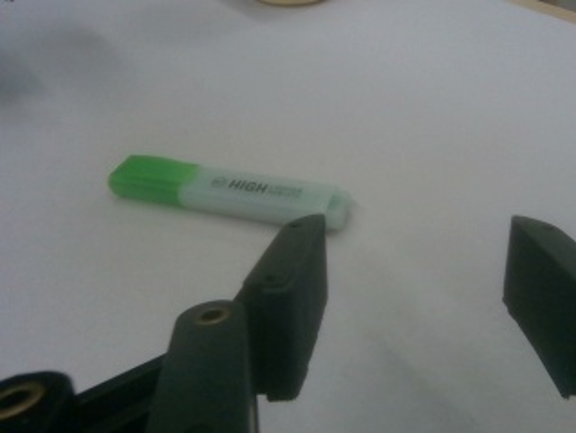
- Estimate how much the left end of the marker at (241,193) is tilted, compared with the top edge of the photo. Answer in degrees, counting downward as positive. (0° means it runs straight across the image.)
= -7
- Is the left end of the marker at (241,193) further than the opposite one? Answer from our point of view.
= Yep.
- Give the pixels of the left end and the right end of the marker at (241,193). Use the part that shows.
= (109,177) and (350,207)
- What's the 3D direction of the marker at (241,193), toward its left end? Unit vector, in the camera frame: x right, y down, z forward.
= [-0.95, -0.12, 0.30]
